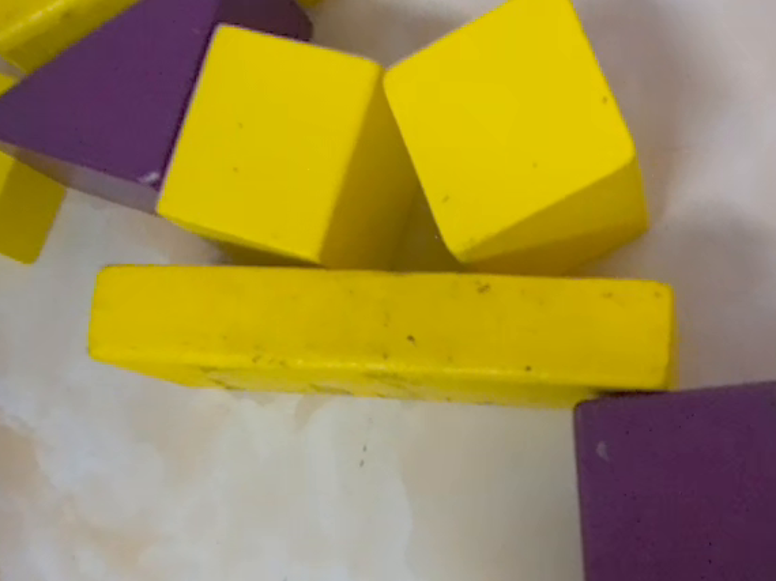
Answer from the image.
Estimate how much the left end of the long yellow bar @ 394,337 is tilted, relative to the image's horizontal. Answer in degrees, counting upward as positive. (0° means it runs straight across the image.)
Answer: 2
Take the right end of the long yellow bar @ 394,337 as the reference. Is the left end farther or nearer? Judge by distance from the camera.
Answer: Farther.
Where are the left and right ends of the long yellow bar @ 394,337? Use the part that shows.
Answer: 89,326 and 674,347
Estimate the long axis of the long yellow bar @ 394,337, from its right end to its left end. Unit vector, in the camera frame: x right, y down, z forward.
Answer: (-0.93, -0.01, 0.36)
